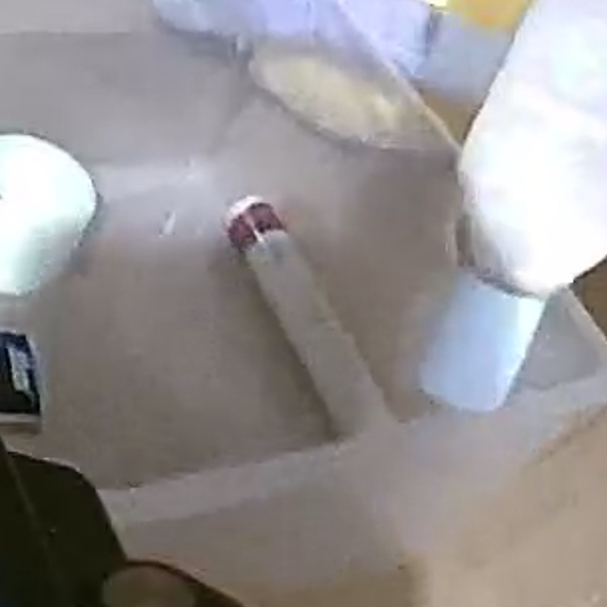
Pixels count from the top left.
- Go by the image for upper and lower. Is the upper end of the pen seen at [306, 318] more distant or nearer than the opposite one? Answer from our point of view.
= More distant.
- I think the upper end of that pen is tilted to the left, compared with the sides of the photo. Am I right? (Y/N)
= Y
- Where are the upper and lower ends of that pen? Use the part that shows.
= [240, 202] and [369, 436]
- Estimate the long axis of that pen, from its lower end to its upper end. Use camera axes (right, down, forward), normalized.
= (-0.46, -0.78, 0.42)
